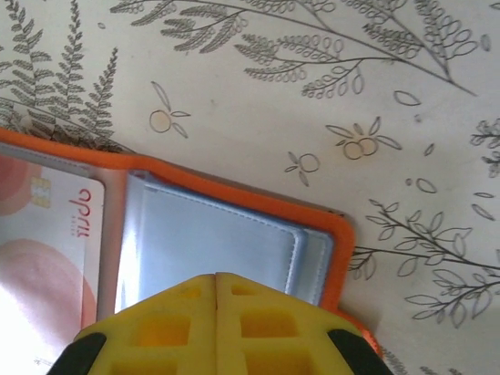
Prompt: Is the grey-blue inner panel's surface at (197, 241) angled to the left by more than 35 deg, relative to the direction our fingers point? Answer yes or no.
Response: No

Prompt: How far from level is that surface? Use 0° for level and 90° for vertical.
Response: 2 deg

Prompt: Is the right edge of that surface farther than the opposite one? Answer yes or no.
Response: No

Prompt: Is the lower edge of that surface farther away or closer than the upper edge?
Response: Farther away

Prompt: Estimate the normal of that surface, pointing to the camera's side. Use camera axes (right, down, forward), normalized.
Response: x=-0.29, y=0.25, z=-0.92

